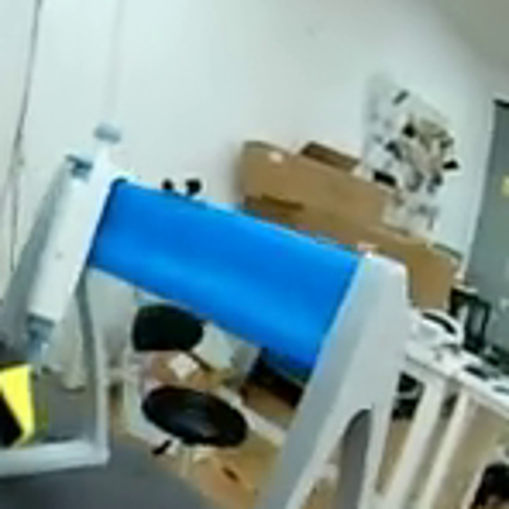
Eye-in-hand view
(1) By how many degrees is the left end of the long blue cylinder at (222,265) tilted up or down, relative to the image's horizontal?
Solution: Up by 21 deg
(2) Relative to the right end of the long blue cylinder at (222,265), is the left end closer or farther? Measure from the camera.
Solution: Farther
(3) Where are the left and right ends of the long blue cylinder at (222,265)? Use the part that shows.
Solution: (100,222) and (342,314)
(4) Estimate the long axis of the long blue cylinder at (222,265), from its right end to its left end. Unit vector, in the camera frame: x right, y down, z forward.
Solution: (-0.75, -0.24, 0.61)
